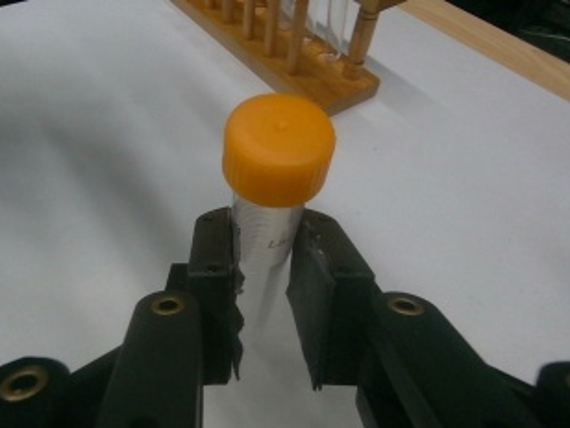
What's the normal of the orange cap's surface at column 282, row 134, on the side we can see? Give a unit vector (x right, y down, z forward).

x=0.16, y=-0.53, z=-0.83

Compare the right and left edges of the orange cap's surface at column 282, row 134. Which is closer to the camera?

Left

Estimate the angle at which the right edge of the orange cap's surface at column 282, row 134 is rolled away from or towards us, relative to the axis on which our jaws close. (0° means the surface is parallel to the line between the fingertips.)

Away by 1 deg

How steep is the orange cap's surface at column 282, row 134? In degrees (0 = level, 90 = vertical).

4 deg

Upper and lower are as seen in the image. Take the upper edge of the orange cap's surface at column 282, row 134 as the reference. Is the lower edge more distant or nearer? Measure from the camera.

Nearer

